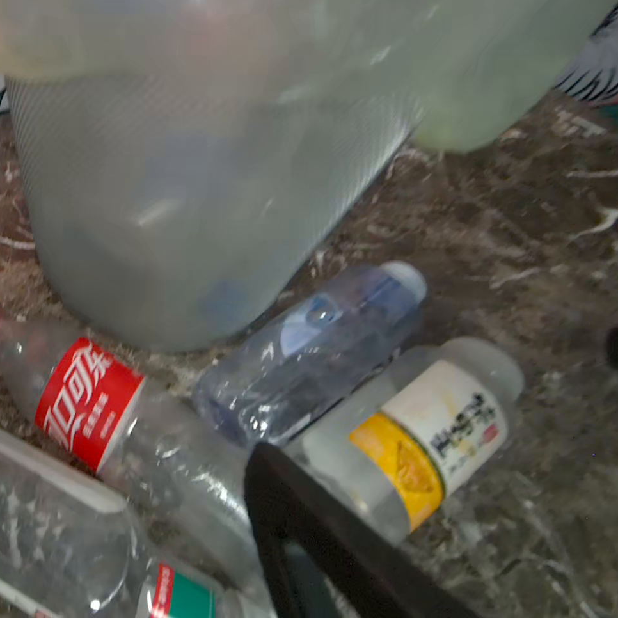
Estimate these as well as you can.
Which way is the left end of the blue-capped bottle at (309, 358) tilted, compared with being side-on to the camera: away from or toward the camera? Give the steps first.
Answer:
Ends: left (213, 433); right (419, 272)
Axis, right to left (right, down, forward): x=-0.60, y=0.50, z=-0.62
Result: toward
